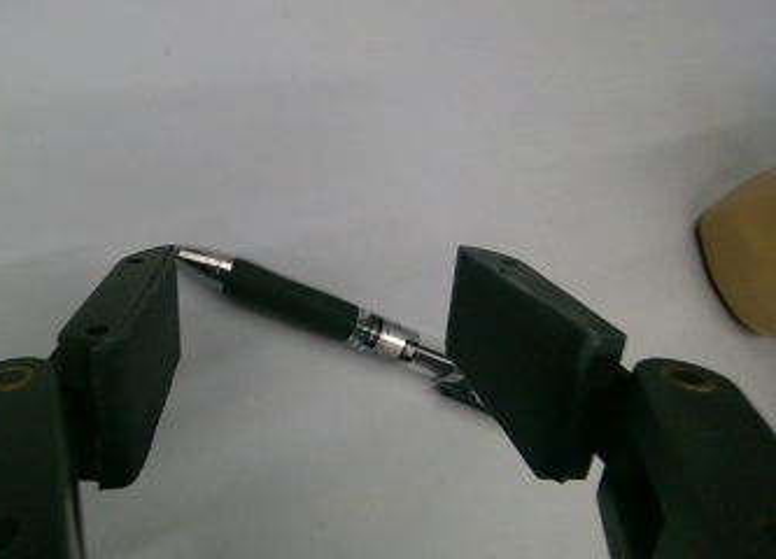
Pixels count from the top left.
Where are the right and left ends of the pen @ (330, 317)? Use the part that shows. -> (495, 389) and (176, 251)
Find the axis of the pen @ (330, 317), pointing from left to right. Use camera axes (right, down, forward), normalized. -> (0.83, 0.40, 0.38)
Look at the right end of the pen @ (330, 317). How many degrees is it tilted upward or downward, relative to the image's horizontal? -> 23° down
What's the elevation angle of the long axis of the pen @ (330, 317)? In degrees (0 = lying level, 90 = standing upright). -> 0°
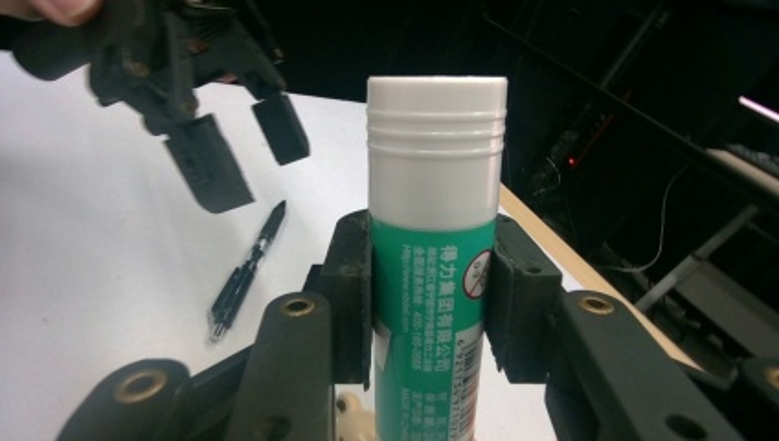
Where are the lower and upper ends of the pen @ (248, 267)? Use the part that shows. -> (208, 339) and (285, 202)
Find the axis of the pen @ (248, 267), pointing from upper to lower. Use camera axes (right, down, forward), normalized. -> (-0.10, 0.58, -0.81)
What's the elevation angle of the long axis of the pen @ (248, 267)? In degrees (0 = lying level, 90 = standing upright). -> 1°
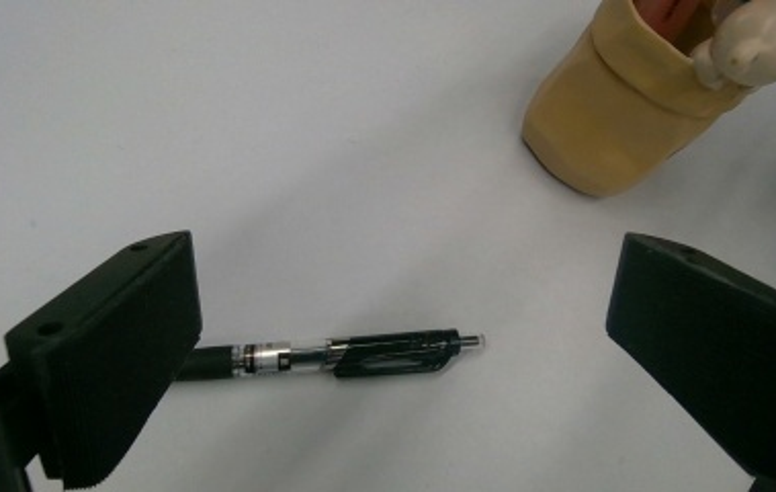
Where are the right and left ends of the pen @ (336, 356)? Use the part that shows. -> (485, 347) and (177, 365)
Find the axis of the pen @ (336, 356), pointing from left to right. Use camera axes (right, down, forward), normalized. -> (0.98, -0.01, 0.22)
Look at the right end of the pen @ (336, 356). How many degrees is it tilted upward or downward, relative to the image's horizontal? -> 3° up
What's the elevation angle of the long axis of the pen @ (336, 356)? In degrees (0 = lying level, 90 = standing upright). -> 2°
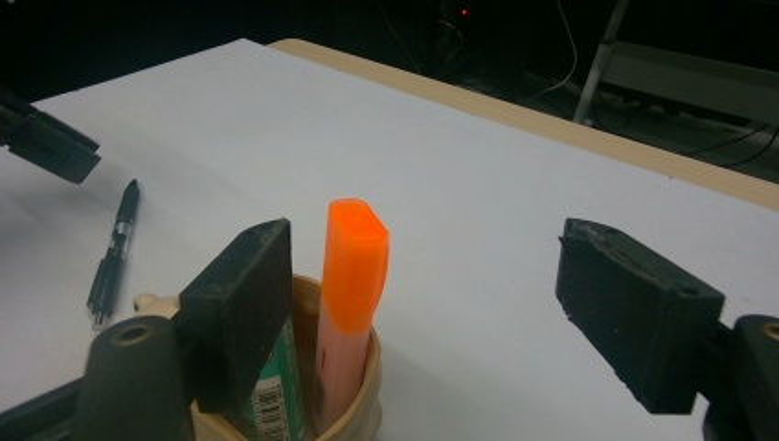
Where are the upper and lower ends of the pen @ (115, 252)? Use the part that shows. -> (136, 181) and (93, 329)
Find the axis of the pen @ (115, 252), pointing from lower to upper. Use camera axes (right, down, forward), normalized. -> (-0.27, -0.66, 0.70)
